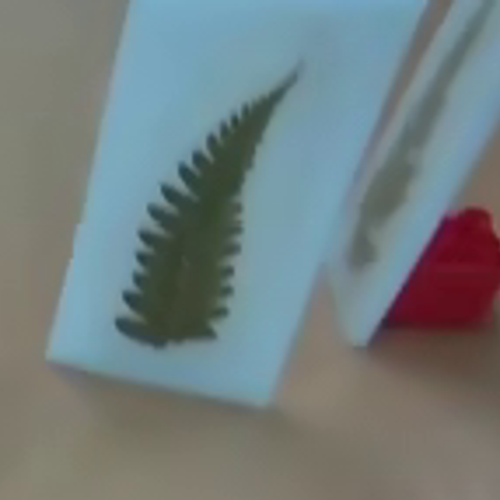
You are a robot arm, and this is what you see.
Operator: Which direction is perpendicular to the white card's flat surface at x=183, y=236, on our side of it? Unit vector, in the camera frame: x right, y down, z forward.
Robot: x=-0.07, y=0.43, z=-0.90
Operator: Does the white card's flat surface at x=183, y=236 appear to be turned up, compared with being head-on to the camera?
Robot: nope
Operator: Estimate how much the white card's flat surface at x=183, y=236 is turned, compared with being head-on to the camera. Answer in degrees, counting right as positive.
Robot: -6
